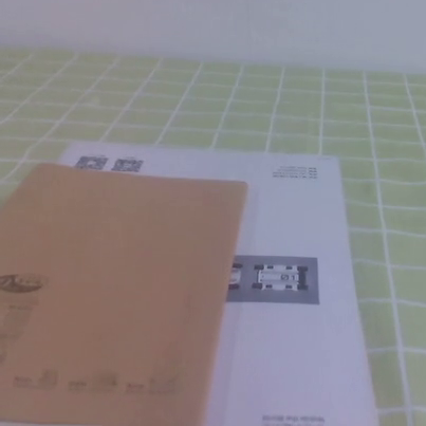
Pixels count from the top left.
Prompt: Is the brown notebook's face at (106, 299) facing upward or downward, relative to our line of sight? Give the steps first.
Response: Normal (right, down, forward): x=0.02, y=-0.85, z=-0.53
Result: Upward.

